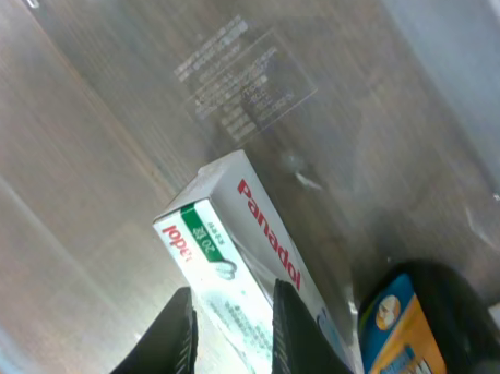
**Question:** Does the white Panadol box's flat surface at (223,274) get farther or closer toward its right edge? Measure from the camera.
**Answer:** Closer

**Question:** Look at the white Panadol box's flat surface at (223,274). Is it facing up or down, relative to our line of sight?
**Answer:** Down

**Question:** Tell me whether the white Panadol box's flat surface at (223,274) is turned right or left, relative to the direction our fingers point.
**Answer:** Left

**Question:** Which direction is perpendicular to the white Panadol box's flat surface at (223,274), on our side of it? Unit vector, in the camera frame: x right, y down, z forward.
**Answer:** (-0.12, 0.32, -0.94)

